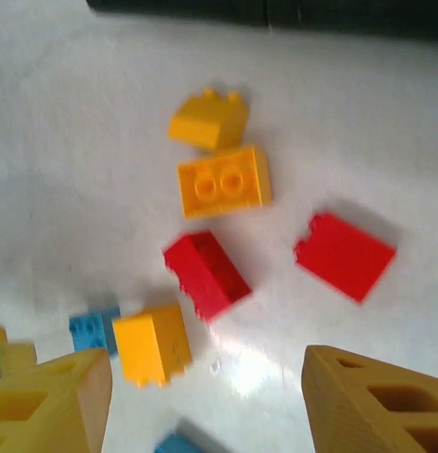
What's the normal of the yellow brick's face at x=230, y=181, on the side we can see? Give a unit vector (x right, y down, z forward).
[-0.39, 0.05, -0.92]
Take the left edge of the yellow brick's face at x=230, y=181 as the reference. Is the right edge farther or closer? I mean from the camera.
closer
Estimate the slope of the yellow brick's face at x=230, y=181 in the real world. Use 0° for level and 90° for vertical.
2°
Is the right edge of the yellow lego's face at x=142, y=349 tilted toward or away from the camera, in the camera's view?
toward the camera
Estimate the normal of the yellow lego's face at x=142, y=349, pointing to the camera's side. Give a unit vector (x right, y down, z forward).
[-0.42, 0.03, -0.91]
